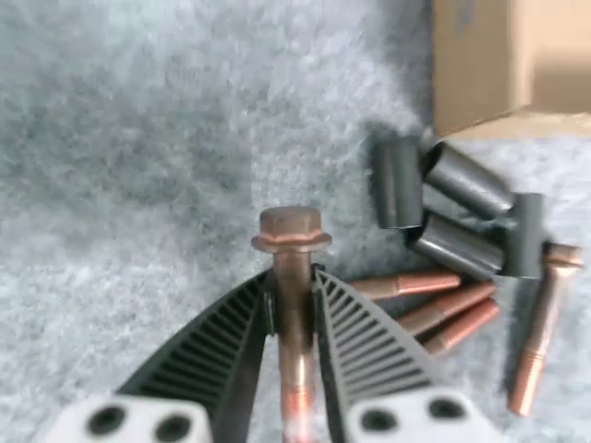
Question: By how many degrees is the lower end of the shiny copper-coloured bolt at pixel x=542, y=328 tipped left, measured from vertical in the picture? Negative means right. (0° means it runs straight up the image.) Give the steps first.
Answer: Ends: lower x=517, y=414; upper x=566, y=244
Result: 16

